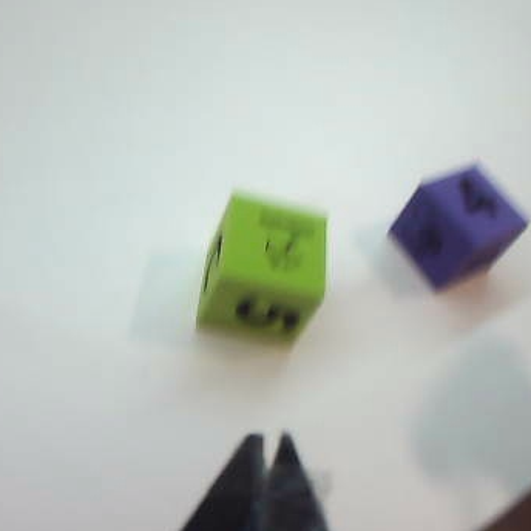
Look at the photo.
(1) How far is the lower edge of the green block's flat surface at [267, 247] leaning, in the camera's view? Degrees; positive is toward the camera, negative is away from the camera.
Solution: 37
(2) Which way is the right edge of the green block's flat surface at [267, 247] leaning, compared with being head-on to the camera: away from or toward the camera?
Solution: Away
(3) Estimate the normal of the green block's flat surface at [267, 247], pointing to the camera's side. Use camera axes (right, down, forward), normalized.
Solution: x=0.22, y=-0.56, z=-0.80
